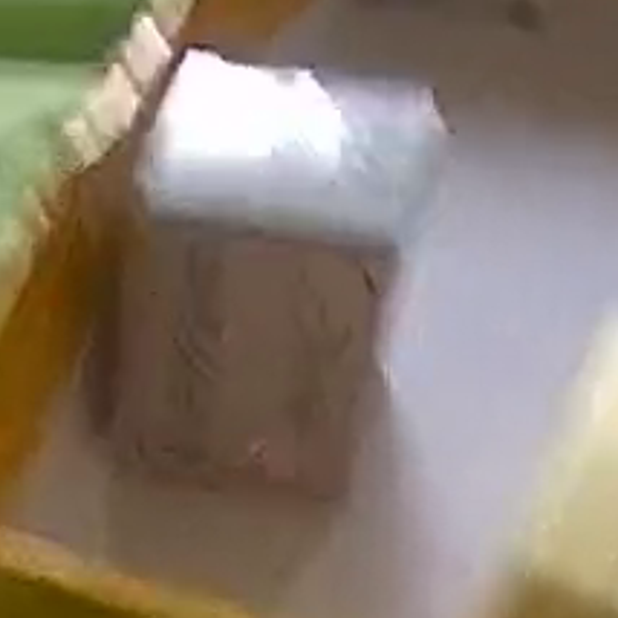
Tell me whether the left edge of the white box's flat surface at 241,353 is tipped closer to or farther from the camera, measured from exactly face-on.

Farther from the camera.

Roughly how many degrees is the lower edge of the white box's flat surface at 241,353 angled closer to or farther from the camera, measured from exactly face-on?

36° farther from the camera.

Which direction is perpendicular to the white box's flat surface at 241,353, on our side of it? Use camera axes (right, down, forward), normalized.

x=-0.18, y=0.56, z=-0.81

